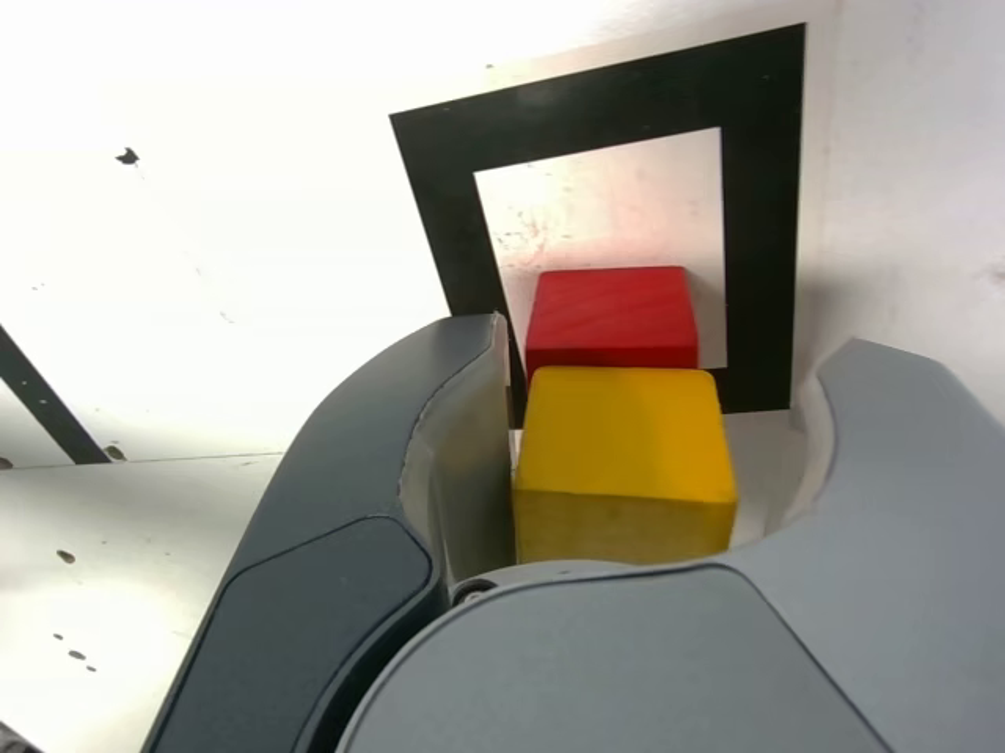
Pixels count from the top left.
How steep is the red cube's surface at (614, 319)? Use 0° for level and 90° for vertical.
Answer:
89°.
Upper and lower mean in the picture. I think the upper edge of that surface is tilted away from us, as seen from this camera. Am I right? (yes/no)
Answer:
Yes.
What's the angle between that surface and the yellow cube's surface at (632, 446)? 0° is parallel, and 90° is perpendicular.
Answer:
5°.
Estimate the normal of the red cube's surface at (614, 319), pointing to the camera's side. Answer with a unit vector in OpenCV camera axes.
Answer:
[-0.13, -0.80, -0.59]
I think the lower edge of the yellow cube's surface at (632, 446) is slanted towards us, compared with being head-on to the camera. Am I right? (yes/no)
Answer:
Yes.
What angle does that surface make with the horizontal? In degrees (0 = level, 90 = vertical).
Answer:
84°.
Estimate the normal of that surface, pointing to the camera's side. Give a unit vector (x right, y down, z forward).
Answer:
[-0.13, -0.74, -0.66]
